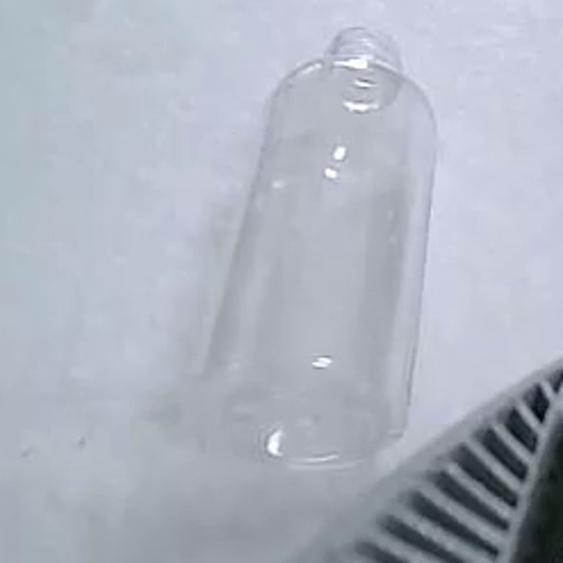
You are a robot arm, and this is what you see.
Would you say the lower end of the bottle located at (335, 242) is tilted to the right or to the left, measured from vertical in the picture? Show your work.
Ends: lower (292, 464); upper (375, 32)
Result: left
